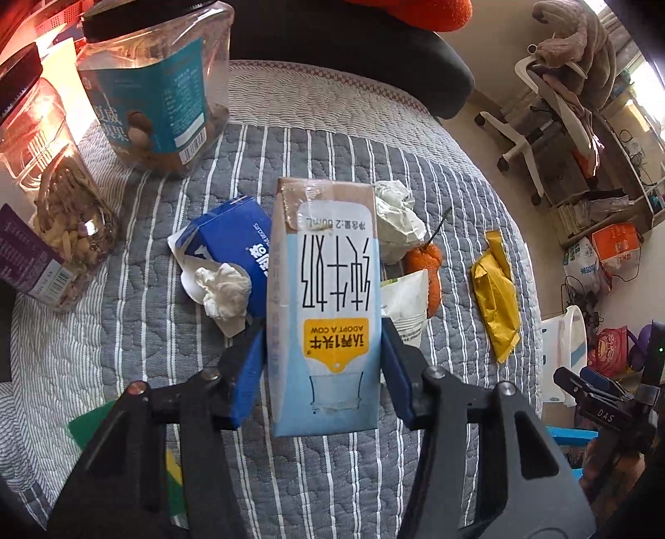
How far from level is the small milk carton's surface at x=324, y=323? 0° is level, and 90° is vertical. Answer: 11 degrees.
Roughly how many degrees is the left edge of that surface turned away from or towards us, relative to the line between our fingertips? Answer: 9 degrees towards.
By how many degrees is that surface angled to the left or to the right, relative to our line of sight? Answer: 10 degrees right.
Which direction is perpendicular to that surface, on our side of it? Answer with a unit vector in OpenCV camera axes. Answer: (0.21, -0.13, -0.97)
